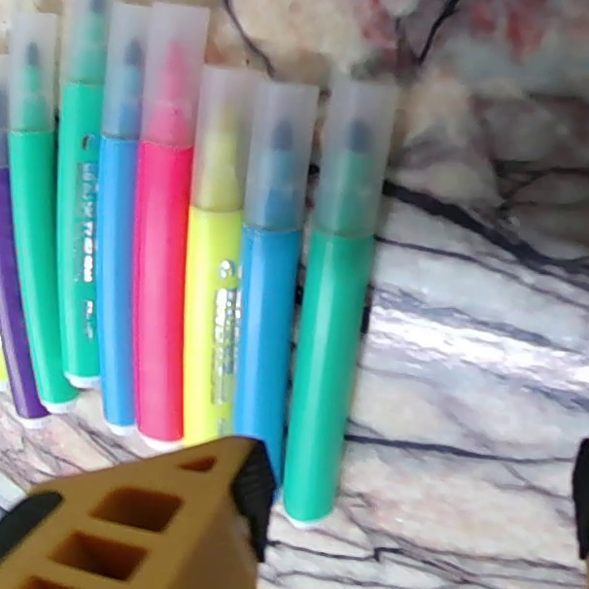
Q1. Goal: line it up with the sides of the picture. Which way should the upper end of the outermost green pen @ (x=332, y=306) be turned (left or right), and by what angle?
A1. turn it 7 degrees left

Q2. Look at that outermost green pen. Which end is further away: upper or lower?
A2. the lower end

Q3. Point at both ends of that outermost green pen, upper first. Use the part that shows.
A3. (x=364, y=79) and (x=308, y=525)

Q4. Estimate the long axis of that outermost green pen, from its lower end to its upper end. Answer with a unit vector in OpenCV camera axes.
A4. (0.11, -0.91, -0.39)

